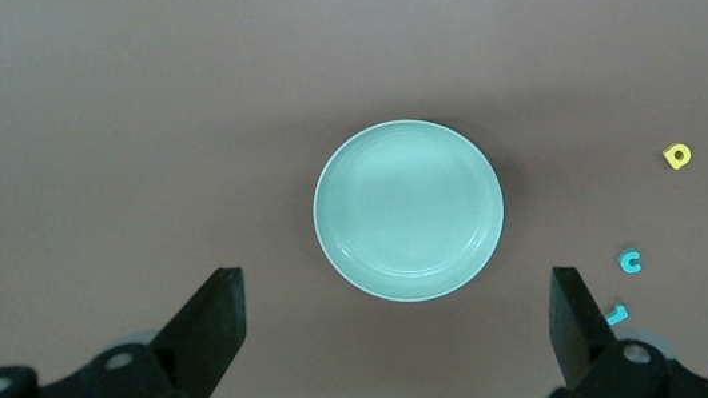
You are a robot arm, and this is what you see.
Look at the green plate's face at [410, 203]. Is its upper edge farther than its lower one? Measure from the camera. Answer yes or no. No
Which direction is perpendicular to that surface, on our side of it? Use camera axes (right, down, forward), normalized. [-0.13, 0.31, -0.94]
